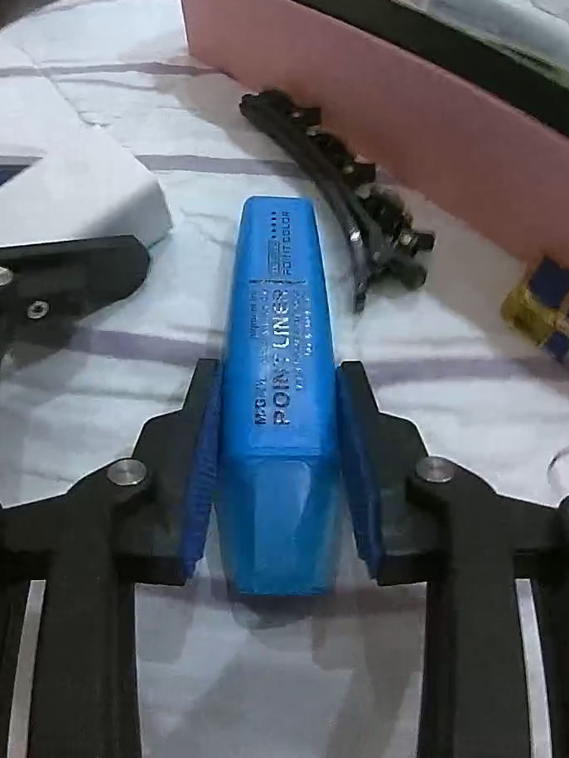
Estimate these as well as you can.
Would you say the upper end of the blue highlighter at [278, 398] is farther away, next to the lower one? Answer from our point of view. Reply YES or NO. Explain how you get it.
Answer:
Ends: upper [279, 196]; lower [276, 598]
Axis, lower to upper (right, down, forward): (0.00, -0.92, 0.38)
Result: YES
